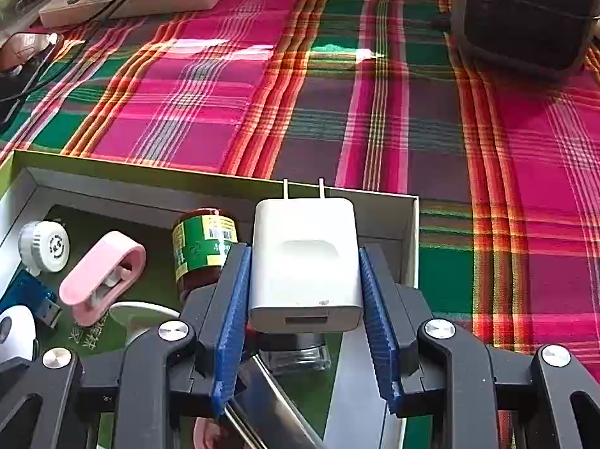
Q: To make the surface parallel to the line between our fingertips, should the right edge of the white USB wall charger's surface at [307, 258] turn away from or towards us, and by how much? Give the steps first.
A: Normal (right, down, forward): (0.01, -0.56, -0.83)
Line between the fingertips: (1.00, 0.00, 0.00)
Result: 0 degrees
